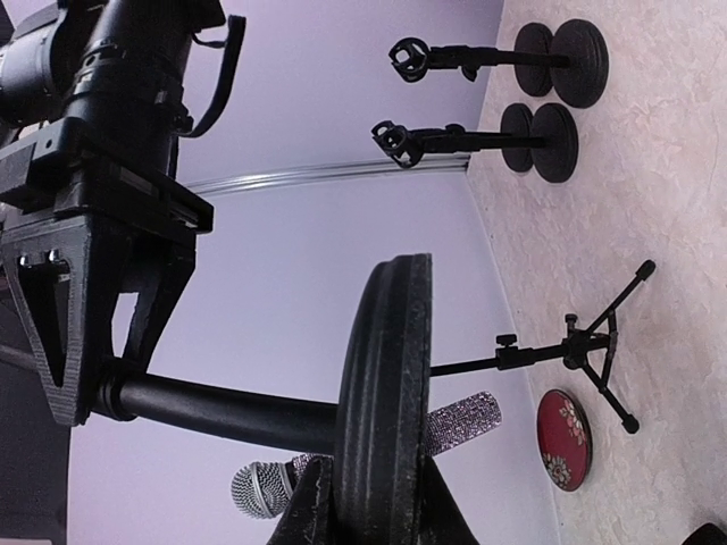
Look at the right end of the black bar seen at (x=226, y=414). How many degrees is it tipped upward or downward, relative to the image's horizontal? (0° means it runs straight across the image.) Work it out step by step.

Ends: right (x=335, y=433); left (x=119, y=387)
Result: 12° down

